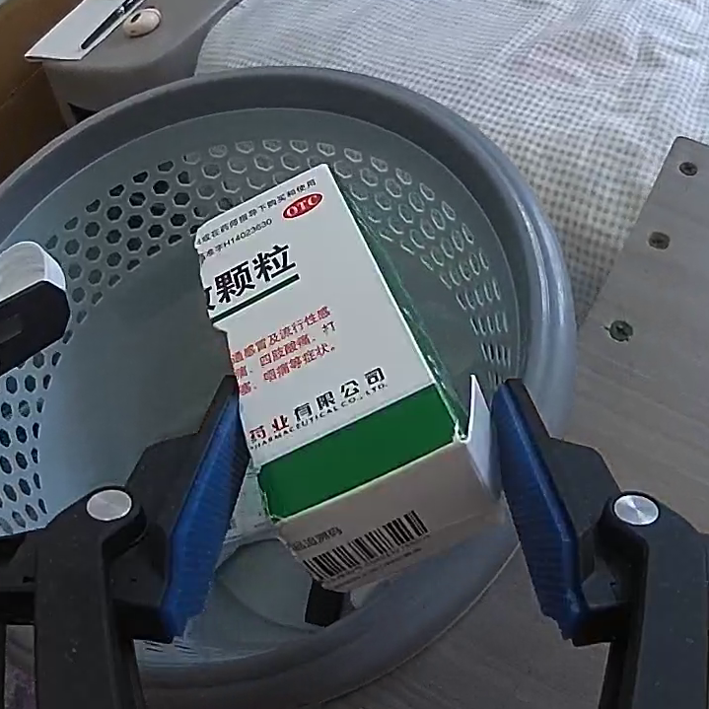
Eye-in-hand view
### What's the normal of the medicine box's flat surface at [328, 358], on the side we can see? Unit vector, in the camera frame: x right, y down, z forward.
x=-0.32, y=-0.47, z=-0.82

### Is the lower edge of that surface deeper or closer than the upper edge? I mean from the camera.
Closer.

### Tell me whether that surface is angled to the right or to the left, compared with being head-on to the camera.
Left.

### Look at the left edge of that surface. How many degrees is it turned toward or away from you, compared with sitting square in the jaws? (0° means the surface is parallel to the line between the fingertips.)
18° away.

